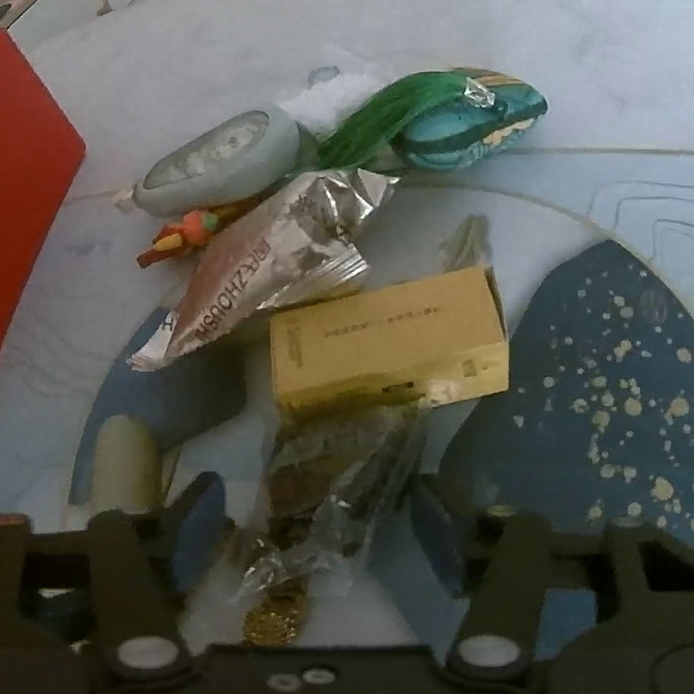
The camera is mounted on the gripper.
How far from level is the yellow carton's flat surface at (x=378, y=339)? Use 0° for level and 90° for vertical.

3 deg

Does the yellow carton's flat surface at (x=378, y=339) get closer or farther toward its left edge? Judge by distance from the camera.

farther

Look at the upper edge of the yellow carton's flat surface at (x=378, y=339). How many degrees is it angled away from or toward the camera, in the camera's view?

29 deg away

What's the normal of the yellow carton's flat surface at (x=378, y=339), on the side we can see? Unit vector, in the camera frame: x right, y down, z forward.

[-0.22, -0.47, -0.85]

